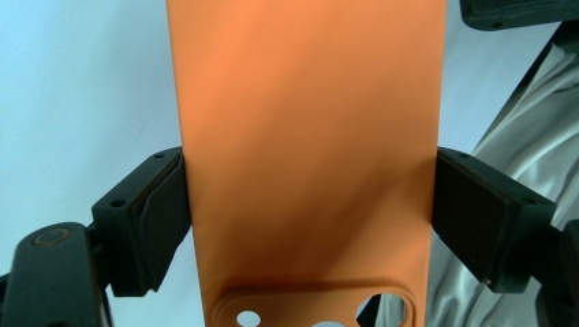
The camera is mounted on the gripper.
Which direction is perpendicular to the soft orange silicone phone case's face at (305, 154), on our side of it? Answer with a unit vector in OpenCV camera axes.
[0.02, 0.20, -0.98]
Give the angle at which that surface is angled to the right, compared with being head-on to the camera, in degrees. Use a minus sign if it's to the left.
4
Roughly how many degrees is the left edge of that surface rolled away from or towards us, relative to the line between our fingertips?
towards by 1 deg
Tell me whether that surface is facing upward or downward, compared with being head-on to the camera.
down
